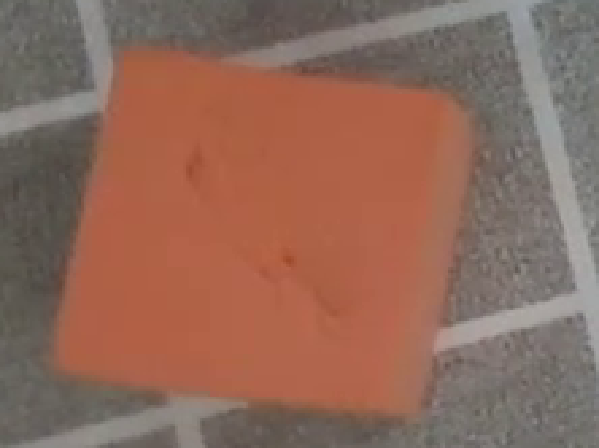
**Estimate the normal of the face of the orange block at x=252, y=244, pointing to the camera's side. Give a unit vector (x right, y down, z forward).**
x=-0.10, y=-0.07, z=-0.99

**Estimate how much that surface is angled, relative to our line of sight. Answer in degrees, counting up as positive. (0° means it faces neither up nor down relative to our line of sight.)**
4

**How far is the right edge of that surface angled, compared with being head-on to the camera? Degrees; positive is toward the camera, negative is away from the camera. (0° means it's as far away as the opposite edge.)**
7

